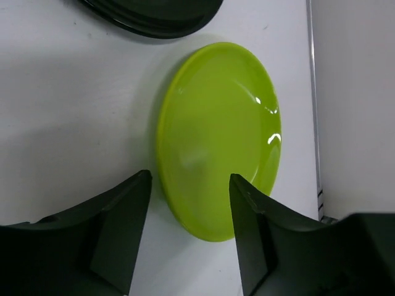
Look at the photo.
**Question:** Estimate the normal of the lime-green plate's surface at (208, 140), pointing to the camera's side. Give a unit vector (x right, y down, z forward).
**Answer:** [0.72, 0.06, -0.69]

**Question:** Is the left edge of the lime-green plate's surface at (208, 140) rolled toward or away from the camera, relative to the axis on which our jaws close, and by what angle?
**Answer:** toward the camera by 46°

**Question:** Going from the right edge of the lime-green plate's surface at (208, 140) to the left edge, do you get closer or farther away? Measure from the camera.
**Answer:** closer

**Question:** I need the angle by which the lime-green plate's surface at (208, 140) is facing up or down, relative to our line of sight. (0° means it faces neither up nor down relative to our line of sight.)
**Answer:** down by 3°

